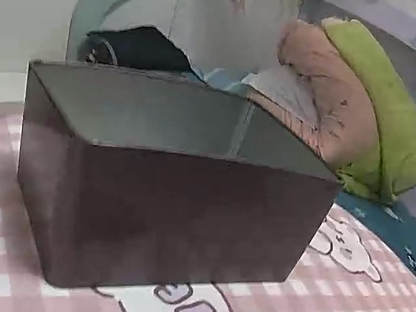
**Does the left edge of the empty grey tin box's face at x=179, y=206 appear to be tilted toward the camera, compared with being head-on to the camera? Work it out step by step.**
Normal (right, down, forward): x=0.46, y=0.51, z=-0.72
Result: yep

